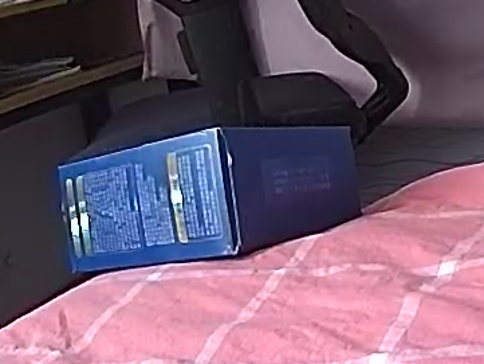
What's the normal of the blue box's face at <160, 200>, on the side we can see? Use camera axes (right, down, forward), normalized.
x=-0.66, y=0.09, z=-0.75
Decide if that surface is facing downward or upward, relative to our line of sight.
down
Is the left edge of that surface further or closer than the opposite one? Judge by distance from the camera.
further
